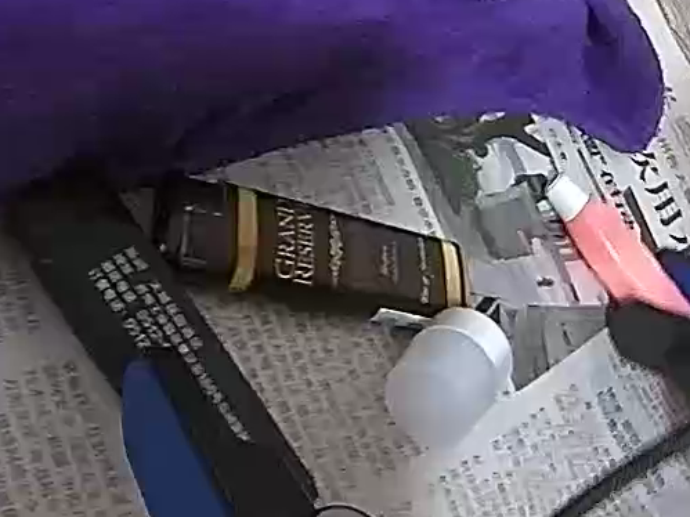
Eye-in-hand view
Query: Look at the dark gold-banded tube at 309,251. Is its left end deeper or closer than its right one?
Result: closer
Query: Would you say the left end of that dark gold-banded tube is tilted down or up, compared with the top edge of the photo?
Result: up
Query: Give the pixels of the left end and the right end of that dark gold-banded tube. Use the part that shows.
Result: 147,215 and 469,285
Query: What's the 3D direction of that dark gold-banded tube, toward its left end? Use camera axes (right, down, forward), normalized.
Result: (-0.83, -0.18, -0.52)
